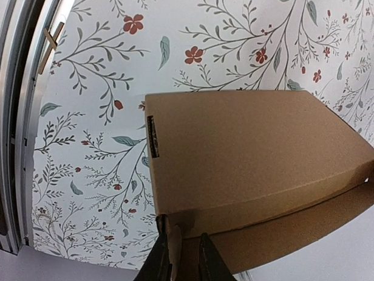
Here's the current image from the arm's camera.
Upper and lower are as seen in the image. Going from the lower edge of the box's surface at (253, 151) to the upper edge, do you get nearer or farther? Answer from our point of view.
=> Farther
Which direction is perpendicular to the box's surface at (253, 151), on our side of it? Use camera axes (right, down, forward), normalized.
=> (0.05, -0.78, -0.62)
